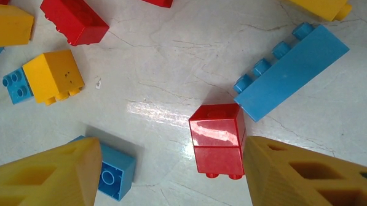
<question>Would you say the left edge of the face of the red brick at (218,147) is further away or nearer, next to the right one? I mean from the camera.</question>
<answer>further away</answer>
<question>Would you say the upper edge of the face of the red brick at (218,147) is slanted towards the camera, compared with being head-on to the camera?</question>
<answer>yes</answer>
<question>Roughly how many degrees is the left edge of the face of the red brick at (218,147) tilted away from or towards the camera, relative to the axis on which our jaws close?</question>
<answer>away by 23°</answer>
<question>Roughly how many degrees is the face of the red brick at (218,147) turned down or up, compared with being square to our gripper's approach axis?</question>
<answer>up by 18°</answer>
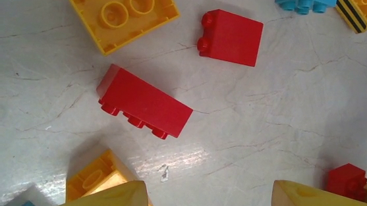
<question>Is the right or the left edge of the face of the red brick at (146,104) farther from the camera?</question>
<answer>right</answer>
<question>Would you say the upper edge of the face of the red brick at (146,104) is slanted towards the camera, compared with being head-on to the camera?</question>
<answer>yes</answer>
